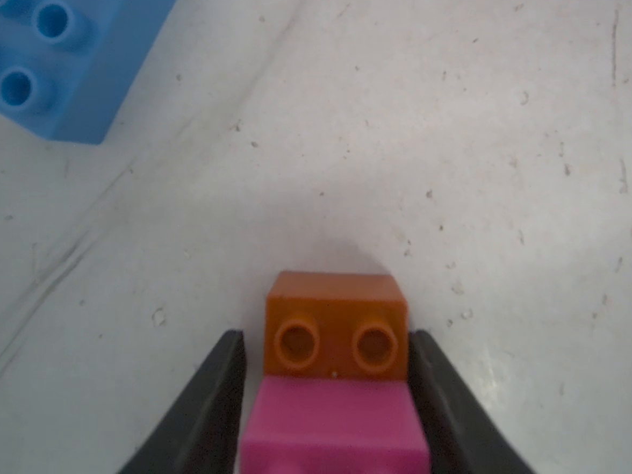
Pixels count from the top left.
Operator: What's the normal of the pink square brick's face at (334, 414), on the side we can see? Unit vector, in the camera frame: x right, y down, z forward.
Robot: x=0.02, y=-0.94, z=-0.33
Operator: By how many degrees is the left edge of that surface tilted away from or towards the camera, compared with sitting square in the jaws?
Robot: 2 degrees towards
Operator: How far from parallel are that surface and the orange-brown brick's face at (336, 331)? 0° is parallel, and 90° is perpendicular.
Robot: 82 degrees
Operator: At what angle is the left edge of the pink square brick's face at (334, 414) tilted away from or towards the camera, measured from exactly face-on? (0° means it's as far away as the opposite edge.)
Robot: 3 degrees towards
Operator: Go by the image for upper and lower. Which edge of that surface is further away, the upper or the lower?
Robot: Upper
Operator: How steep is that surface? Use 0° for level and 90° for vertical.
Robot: 80 degrees
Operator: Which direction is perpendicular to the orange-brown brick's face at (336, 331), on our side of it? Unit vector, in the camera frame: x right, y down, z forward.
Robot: x=-0.08, y=0.19, z=-0.98
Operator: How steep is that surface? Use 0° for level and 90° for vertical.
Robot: 2 degrees
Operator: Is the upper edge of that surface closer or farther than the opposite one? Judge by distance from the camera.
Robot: Closer
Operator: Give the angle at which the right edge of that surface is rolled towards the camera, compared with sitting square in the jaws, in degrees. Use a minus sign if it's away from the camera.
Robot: 2
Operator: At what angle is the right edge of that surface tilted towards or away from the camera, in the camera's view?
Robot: 2 degrees towards
